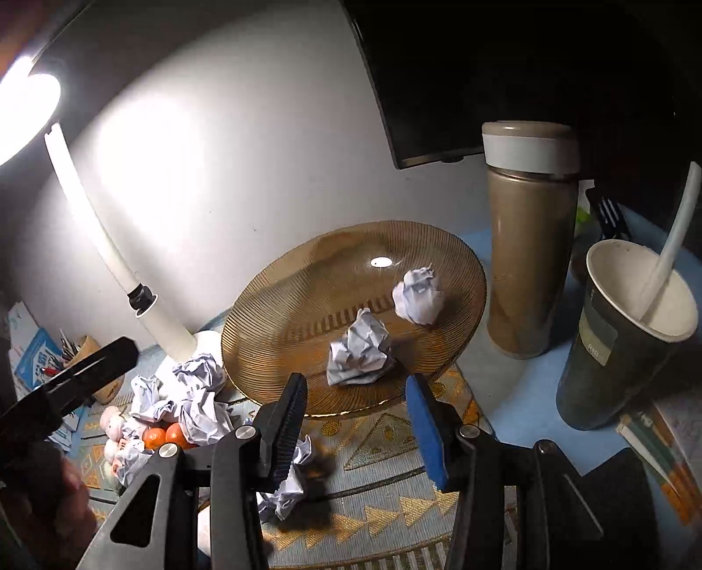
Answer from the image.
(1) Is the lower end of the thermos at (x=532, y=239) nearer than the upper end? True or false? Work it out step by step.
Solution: Ends: lower (x=512, y=357); upper (x=529, y=121)
Axis, upper to lower (right, down, forward): [0.26, 0.80, 0.54]
Result: false
